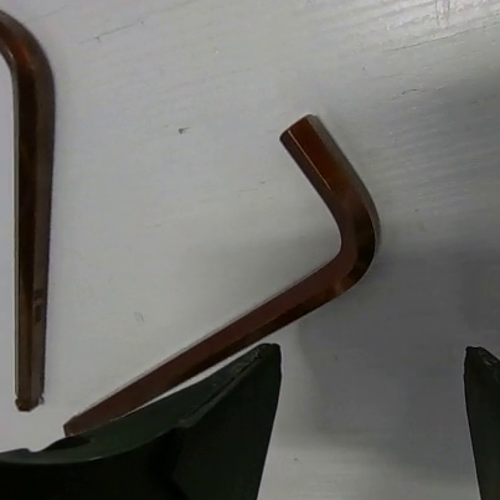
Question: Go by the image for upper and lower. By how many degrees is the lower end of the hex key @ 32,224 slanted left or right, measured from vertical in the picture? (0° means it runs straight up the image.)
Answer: 1 degree left

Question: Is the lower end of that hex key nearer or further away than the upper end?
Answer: further away

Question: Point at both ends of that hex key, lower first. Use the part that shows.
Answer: 29,410 and 35,22

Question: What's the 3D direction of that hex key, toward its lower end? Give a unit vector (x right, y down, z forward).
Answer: [-0.25, 0.82, 0.52]

